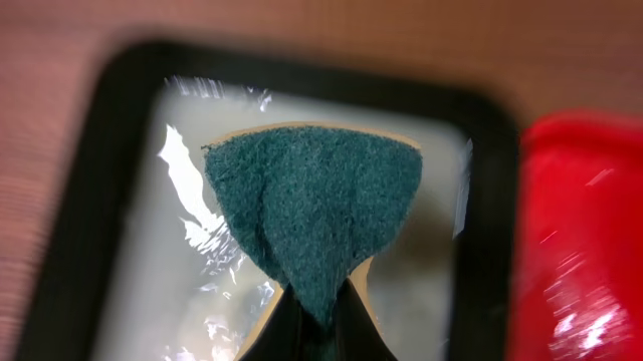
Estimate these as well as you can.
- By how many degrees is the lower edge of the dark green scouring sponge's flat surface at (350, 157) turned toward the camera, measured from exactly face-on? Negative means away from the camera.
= 4
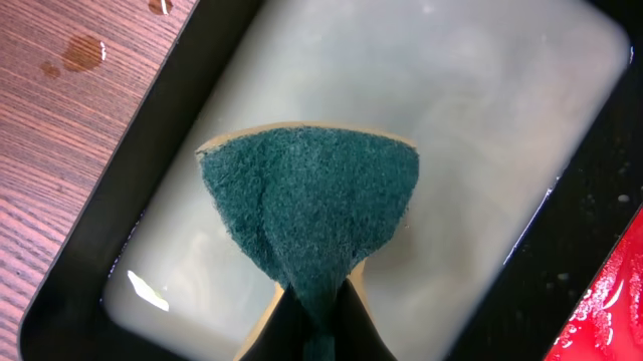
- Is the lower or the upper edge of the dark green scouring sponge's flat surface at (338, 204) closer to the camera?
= The upper edge.
